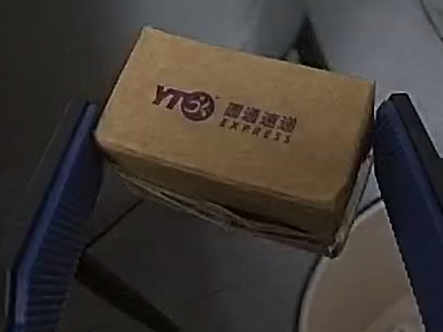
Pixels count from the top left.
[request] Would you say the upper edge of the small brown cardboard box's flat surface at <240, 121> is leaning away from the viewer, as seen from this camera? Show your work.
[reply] Normal (right, down, forward): (-0.18, -0.31, -0.94)
Result: yes
